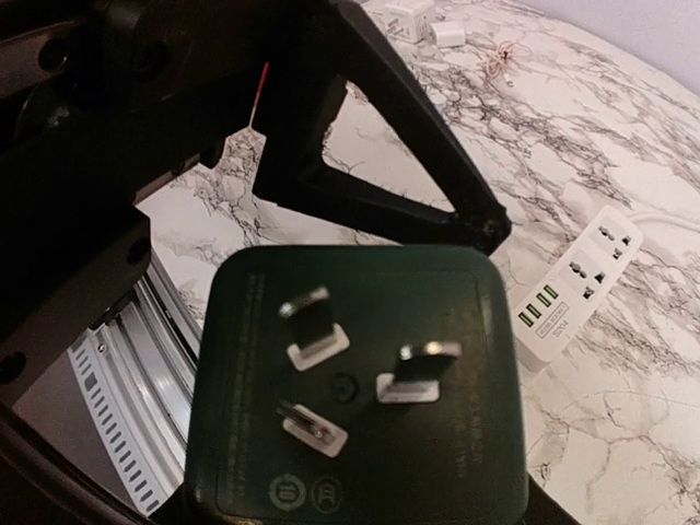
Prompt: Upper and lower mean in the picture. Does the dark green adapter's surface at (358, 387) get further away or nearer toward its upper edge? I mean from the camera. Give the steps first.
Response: Normal (right, down, forward): [-0.01, -0.51, -0.86]
Result: Further away.

